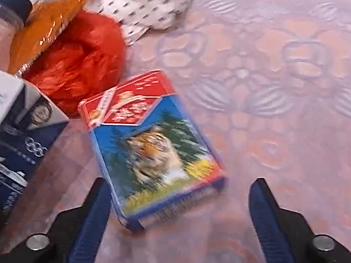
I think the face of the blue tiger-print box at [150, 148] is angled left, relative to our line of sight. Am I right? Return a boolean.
True
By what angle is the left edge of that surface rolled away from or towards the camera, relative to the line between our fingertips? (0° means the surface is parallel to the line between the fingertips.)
5° away from the camera
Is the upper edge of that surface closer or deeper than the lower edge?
Deeper
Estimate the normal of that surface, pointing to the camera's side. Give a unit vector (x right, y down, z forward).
(-0.11, -0.54, -0.84)
